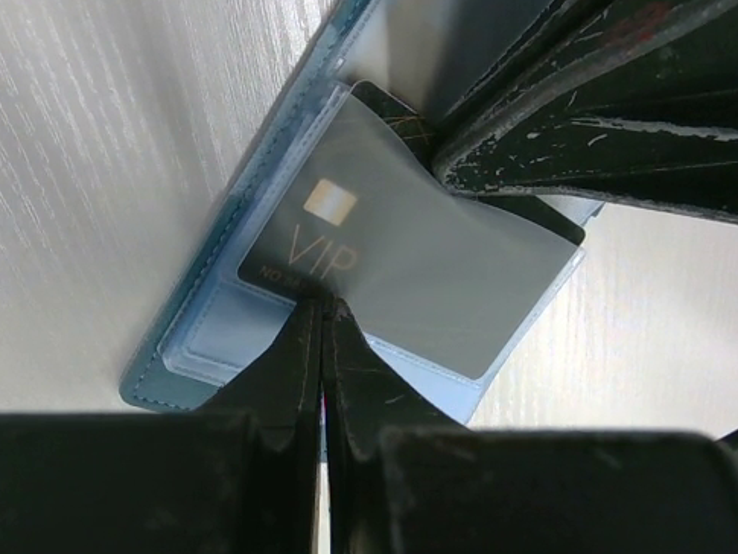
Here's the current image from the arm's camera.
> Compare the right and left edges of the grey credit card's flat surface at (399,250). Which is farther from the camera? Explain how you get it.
Normal (right, down, forward): (0.37, 0.44, -0.82)
Result: Right
